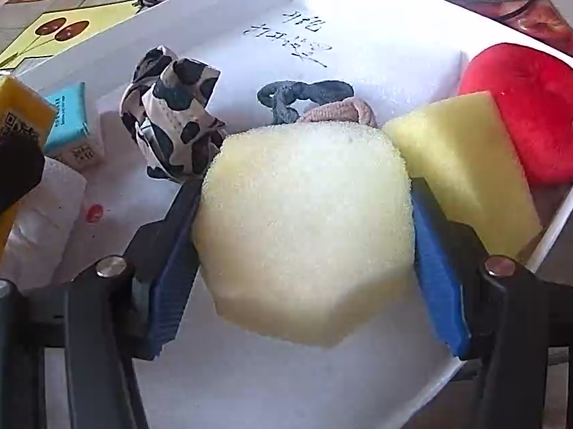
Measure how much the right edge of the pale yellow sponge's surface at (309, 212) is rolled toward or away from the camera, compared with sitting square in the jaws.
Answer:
Toward the camera by 7 deg.
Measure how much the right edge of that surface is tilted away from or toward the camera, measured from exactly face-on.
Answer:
Toward the camera by 7 deg.
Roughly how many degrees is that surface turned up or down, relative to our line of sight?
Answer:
Up by 24 deg.
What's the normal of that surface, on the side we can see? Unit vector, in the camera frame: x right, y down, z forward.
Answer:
(-0.16, -0.41, -0.90)
